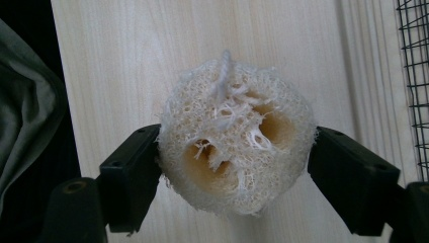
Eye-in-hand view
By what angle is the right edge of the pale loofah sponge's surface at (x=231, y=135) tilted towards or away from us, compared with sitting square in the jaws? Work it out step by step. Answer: Normal (right, down, forward): x=0.01, y=0.21, z=-0.98
Line between the fingertips: x=1.00, y=0.01, z=0.01
Result: 0 degrees.
